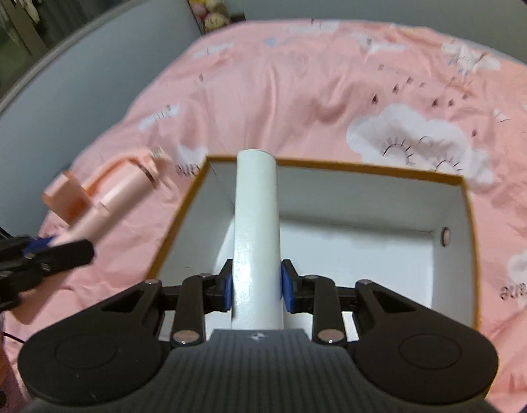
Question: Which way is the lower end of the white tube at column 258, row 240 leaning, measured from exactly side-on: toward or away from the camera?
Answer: Toward the camera

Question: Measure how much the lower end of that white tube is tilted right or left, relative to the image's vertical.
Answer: Right by 1 degree

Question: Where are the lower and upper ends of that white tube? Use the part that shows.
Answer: column 259, row 329 and column 257, row 149

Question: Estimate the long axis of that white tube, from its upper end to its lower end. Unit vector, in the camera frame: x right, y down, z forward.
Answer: x=0.02, y=0.87, z=-0.49

